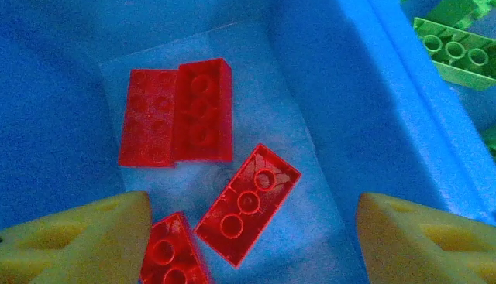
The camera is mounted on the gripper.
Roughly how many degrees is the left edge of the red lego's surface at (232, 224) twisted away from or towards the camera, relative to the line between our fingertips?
2° towards.
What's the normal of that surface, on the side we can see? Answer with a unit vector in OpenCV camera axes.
x=0.02, y=-0.13, z=-0.99
